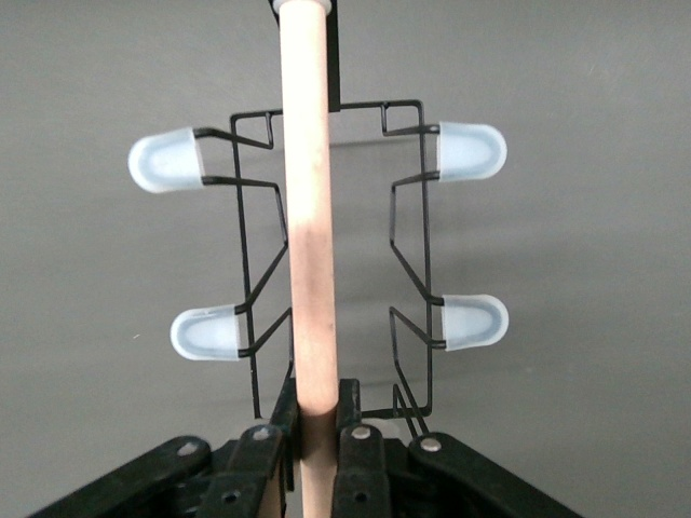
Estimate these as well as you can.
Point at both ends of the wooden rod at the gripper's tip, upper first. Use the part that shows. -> (301, 0) and (322, 517)
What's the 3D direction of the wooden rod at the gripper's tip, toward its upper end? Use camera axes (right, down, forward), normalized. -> (-0.03, -0.99, -0.14)
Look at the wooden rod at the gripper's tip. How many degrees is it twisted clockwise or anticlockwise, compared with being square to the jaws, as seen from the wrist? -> 0 degrees
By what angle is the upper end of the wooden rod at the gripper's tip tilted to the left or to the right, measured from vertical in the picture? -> 2 degrees left
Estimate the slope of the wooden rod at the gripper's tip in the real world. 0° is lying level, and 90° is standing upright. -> 2 degrees
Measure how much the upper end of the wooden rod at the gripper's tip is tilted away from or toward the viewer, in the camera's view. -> 11 degrees toward
